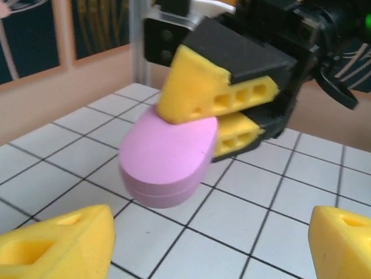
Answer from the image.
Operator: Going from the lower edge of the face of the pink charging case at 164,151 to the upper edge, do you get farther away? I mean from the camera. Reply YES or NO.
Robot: YES
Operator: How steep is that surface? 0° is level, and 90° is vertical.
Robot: 19°.
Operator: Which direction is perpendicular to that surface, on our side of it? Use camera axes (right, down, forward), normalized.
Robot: x=-0.02, y=-0.64, z=-0.77
